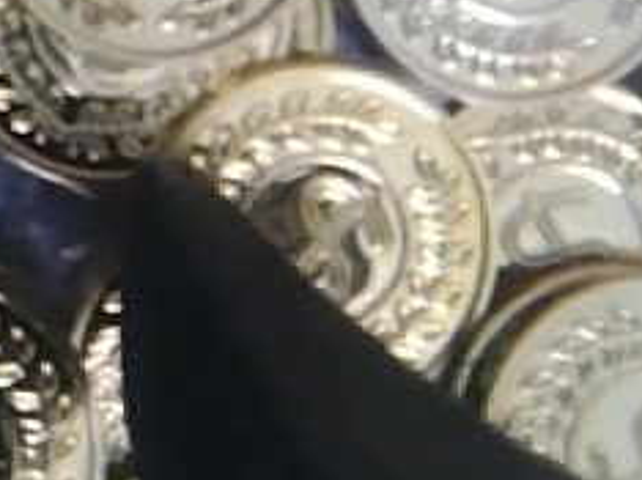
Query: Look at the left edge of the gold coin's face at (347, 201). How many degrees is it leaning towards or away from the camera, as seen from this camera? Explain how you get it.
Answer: Normal (right, down, forward): [0.36, 0.24, -0.90]
Result: 23 deg towards
